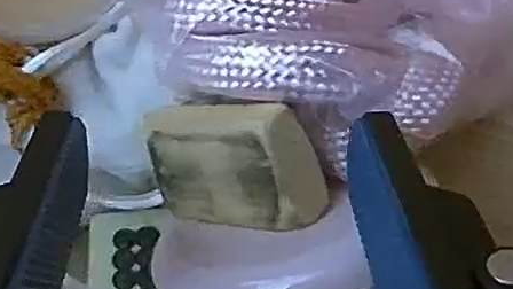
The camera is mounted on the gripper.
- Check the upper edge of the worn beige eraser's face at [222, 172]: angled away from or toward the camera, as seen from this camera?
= Toward
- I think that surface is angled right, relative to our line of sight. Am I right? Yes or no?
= No
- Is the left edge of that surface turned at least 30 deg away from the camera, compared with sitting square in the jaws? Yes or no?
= Yes
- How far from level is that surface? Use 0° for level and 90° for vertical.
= 60 deg
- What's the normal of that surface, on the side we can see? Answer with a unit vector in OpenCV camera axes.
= (-0.63, 0.29, -0.72)
